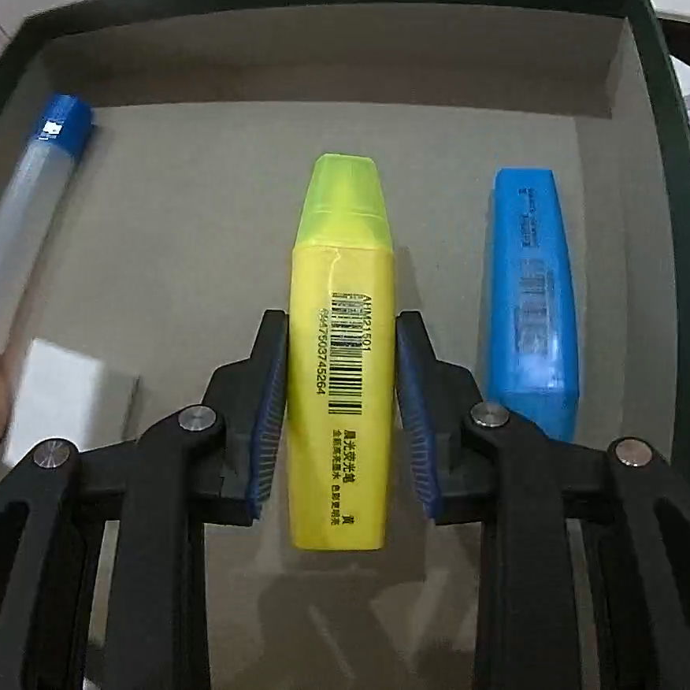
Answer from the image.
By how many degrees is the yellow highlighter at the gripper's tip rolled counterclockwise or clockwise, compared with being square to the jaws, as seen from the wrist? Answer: clockwise by 3°
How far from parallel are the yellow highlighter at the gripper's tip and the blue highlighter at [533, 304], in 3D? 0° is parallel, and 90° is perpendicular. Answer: 5°
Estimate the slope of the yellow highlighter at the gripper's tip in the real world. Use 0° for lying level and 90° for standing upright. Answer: 1°
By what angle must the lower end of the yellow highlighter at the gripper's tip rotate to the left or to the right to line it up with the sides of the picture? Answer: turn it to the right by 2°
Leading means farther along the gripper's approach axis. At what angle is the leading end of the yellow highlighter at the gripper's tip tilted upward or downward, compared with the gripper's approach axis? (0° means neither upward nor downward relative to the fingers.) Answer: upward by 46°
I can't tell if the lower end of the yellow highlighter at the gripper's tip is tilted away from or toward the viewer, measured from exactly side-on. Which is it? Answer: toward the viewer
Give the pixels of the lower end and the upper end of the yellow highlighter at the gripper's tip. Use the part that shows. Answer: [335, 552] and [351, 154]
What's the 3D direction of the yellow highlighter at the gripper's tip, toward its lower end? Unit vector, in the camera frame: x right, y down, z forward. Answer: x=-0.04, y=0.98, z=-0.22
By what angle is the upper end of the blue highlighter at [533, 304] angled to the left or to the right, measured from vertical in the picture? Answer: to the left by 2°
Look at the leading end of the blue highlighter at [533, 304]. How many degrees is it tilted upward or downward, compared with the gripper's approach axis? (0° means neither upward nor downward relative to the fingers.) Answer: upward by 44°
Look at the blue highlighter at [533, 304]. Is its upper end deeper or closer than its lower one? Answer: deeper
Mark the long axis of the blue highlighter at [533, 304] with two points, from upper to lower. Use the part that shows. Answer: [523, 165] and [532, 443]
